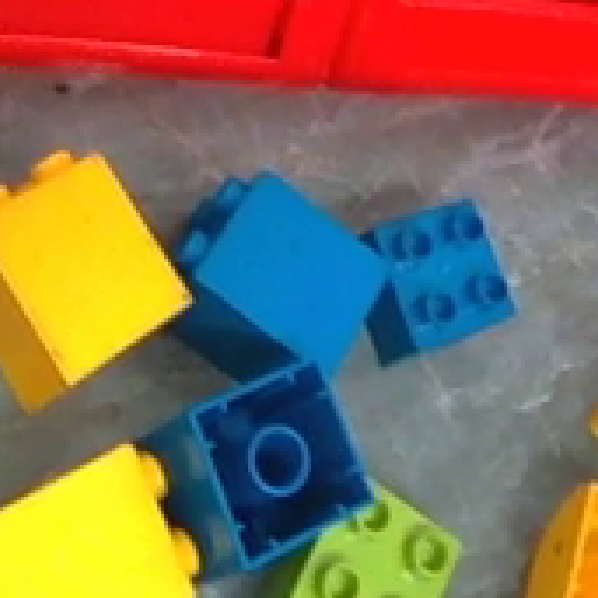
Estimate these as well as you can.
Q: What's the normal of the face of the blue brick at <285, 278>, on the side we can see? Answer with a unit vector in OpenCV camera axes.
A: [0.39, -0.24, -0.89]
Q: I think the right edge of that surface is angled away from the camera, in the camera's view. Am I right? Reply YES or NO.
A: YES
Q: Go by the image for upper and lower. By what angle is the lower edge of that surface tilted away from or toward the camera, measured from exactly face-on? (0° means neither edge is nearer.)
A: 16° toward the camera.
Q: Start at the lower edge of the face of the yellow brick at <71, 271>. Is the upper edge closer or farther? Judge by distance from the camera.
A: Farther.
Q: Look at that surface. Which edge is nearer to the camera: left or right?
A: The left edge.
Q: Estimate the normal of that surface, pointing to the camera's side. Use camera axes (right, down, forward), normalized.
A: [0.40, -0.25, -0.88]
